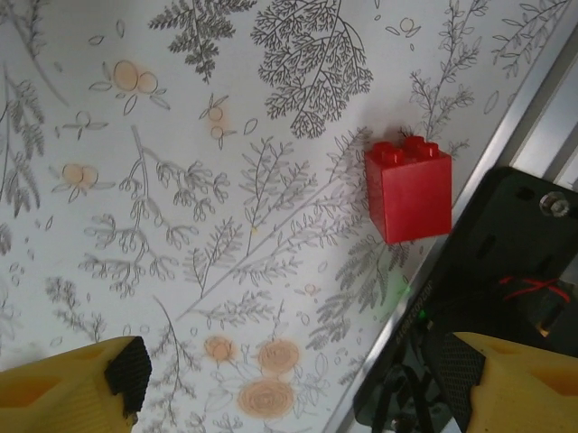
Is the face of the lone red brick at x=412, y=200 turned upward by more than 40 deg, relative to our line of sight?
nope
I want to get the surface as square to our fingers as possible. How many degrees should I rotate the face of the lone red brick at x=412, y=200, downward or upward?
turn it 2 deg down
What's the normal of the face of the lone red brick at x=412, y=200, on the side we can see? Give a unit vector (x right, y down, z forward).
(0.02, 0.39, -0.92)
